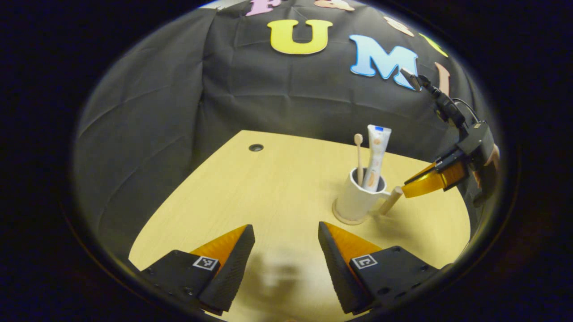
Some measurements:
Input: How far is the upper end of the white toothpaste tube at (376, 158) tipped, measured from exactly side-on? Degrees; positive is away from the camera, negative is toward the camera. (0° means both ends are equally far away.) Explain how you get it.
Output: Ends: upper (379, 125); lower (368, 191)
Axis, lower to upper (right, down, forward): (0.02, -0.97, -0.25)
Result: -11
